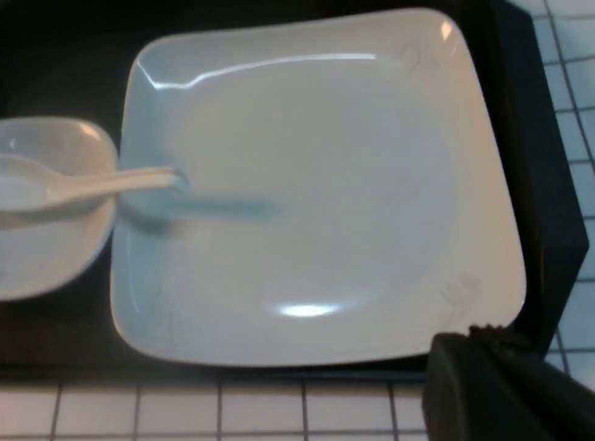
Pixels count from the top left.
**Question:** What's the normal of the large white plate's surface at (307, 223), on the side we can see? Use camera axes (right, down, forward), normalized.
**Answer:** x=-0.05, y=-0.46, z=-0.89

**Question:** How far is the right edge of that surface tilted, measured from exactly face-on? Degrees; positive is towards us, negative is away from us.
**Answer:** 2

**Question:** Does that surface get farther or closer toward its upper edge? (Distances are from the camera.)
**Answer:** Farther.

